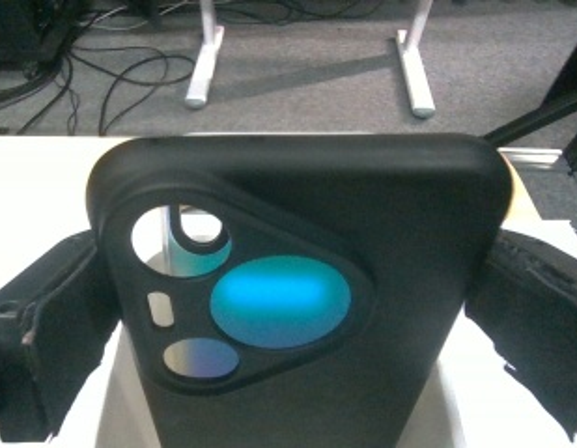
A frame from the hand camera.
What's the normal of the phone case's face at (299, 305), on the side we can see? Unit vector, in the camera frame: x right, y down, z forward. x=0.07, y=0.52, z=-0.85
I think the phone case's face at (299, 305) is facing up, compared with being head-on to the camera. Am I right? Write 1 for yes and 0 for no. 0
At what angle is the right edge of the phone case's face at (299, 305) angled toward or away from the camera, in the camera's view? Away by 7 degrees
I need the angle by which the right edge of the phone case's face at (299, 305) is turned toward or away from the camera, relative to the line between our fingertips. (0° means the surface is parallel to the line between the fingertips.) 0 degrees
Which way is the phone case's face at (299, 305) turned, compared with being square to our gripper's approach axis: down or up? Down
